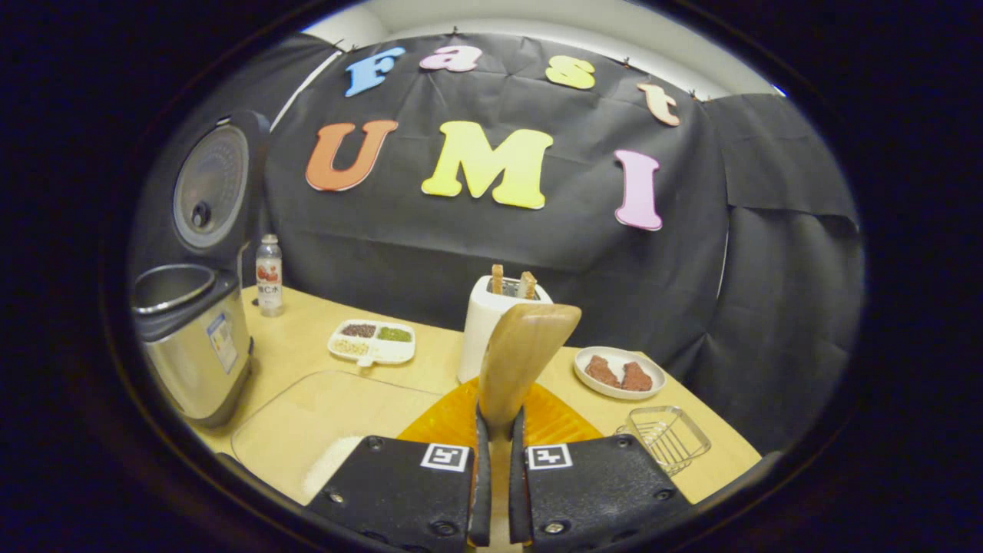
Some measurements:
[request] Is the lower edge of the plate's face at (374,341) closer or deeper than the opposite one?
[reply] Closer
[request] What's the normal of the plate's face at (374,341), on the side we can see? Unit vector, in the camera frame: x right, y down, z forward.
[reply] [0.19, -0.97, -0.18]
